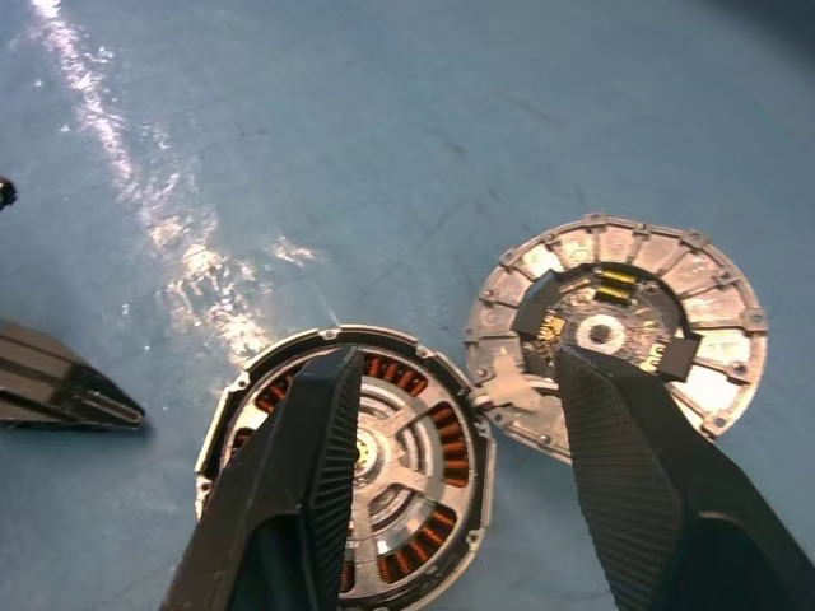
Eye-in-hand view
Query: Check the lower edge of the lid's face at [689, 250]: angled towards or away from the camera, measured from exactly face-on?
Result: towards the camera
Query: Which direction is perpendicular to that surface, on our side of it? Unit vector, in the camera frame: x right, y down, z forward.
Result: x=-0.39, y=-0.44, z=-0.81
